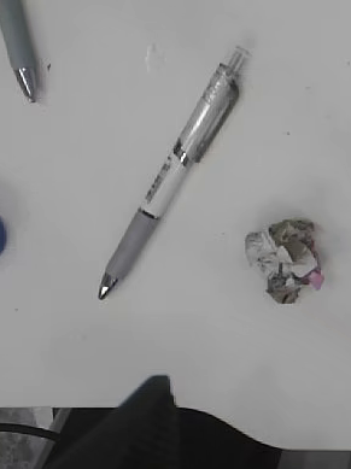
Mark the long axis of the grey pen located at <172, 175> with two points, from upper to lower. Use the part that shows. <247, 51> and <98, 298>
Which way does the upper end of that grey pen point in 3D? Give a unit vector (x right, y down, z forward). (0.50, -0.83, -0.25)
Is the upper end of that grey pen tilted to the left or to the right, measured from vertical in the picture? Right
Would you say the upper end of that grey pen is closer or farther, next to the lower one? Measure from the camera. Closer
